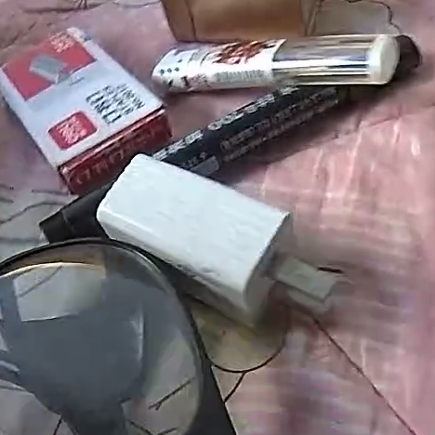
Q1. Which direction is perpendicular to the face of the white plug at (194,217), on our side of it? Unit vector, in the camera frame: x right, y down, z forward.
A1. x=-0.19, y=-0.50, z=-0.85

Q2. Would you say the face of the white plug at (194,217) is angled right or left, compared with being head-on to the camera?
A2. left

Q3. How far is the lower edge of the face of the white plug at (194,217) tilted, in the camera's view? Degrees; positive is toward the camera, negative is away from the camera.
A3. 30

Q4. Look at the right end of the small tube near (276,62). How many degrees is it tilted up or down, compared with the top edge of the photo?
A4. up by 4 degrees

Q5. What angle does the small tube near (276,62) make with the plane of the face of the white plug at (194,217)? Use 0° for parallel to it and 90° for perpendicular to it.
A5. 13 degrees

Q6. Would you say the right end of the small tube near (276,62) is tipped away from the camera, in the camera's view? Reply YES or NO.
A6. NO

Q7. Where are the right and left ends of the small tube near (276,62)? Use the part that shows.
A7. (400,58) and (152,75)

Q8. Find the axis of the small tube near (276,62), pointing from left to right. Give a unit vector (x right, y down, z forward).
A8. x=0.88, y=0.04, z=-0.48

